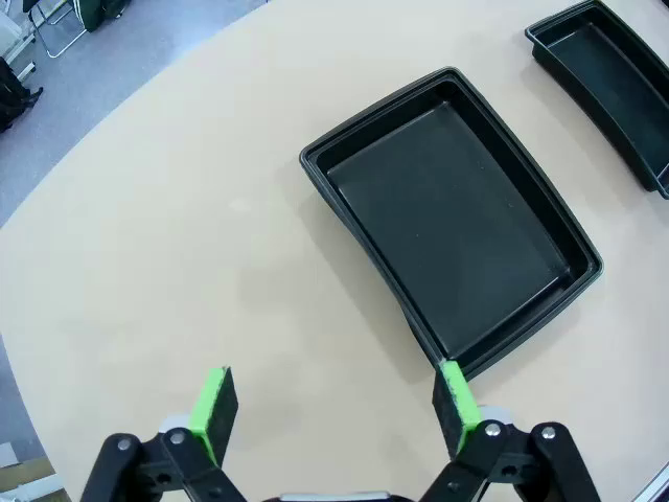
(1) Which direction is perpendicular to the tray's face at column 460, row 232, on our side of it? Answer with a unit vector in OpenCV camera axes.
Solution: x=-0.12, y=-0.18, z=-0.98
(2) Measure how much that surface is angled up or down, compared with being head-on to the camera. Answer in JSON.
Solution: {"direction": "up", "degrees": 13}
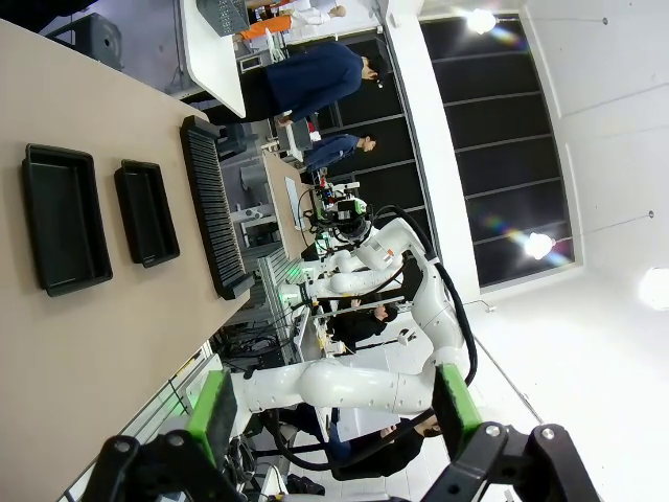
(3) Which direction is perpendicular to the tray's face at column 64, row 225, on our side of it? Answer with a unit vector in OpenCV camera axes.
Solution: x=0.97, y=-0.20, z=-0.09
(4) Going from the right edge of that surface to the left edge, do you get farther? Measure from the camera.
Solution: no
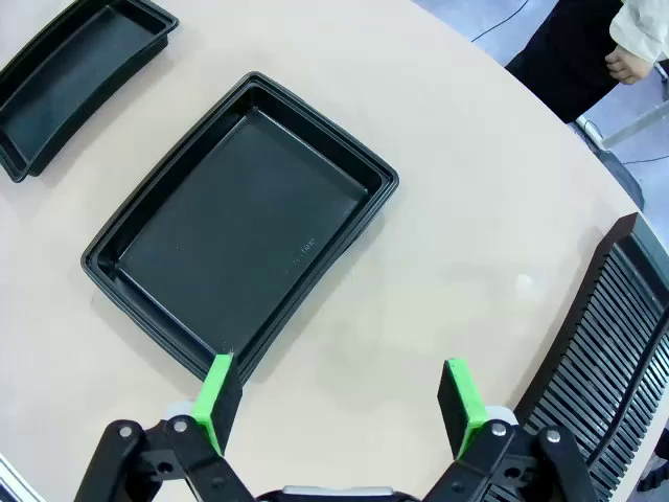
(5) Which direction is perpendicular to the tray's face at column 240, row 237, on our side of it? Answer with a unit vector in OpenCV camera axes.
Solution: x=0.16, y=-0.17, z=-0.97
